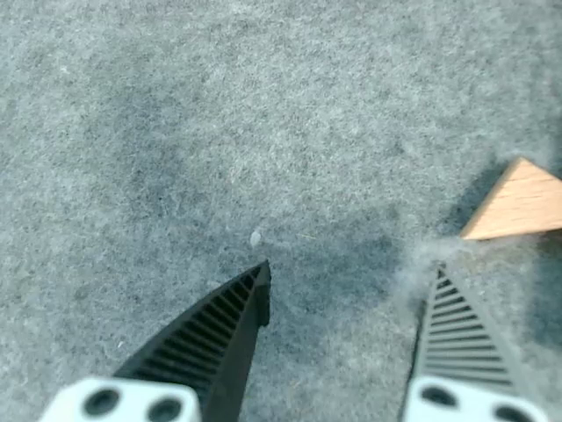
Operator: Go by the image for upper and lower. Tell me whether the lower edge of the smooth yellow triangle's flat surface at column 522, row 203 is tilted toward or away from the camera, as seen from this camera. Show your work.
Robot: Normal (right, down, forward): x=-0.23, y=-0.13, z=-0.96
Result: Toward
